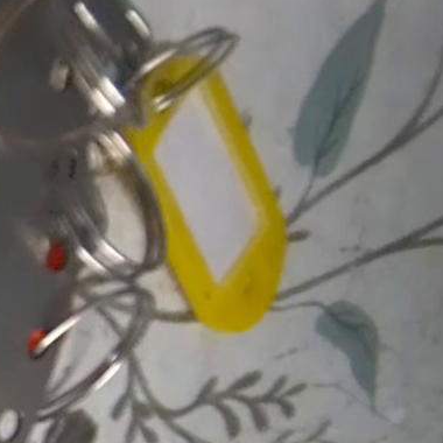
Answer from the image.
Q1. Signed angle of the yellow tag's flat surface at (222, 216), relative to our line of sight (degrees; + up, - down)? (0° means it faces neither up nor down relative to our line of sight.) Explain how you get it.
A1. Normal (right, down, forward): [0.86, 0.04, -0.51]
Result: -4

